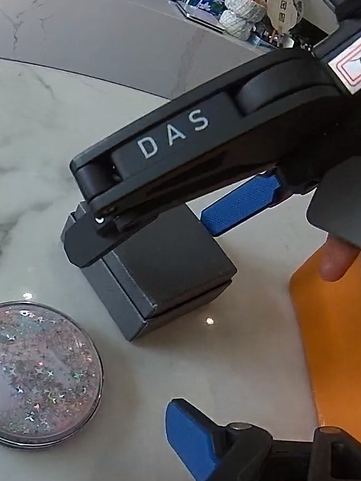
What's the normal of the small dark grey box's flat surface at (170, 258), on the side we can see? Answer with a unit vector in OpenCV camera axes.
(0.46, -0.62, -0.64)
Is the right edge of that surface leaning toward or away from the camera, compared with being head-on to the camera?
away from the camera
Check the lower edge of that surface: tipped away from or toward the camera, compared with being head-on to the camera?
toward the camera
